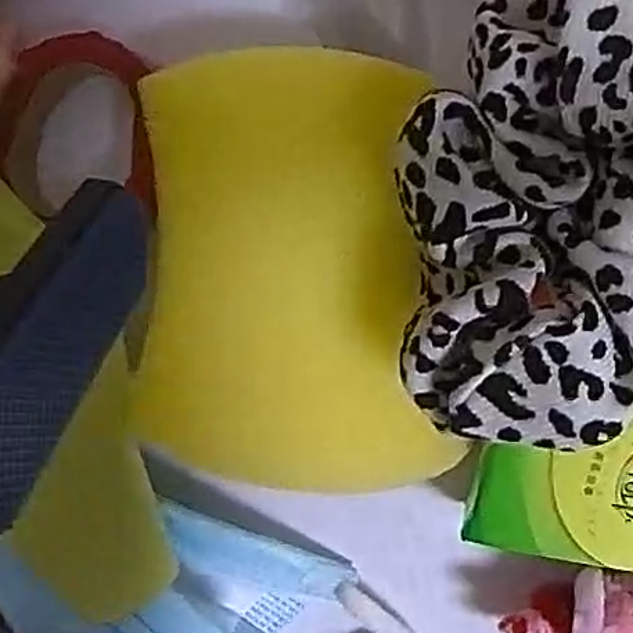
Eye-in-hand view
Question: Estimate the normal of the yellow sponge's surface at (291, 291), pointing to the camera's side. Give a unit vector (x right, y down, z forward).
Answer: [-0.25, 0.12, -0.96]

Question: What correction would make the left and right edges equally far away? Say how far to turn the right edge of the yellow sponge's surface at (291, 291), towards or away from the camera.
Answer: Turn it away from the camera by 16°

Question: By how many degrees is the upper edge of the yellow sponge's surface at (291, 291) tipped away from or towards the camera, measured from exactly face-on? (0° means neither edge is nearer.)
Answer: Towards by 5°

